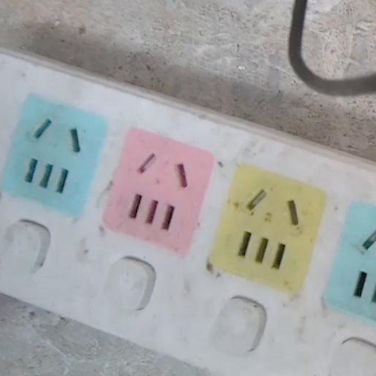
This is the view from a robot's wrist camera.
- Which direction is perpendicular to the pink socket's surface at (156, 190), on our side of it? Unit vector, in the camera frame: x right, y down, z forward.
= (-0.61, -0.03, -0.79)
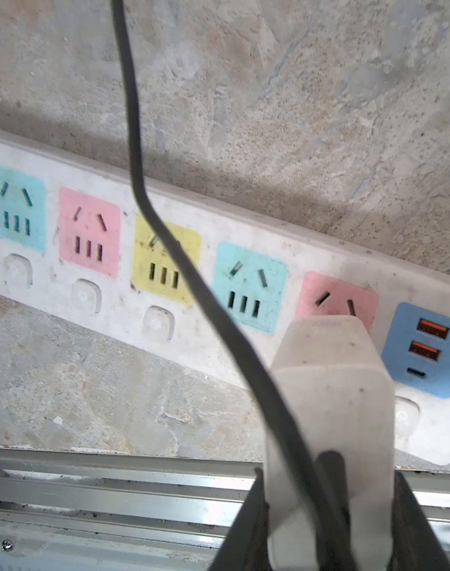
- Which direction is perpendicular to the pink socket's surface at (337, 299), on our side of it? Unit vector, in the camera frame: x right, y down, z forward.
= (-0.49, 0.22, -0.85)
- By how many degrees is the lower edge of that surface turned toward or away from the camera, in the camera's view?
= 15 degrees away
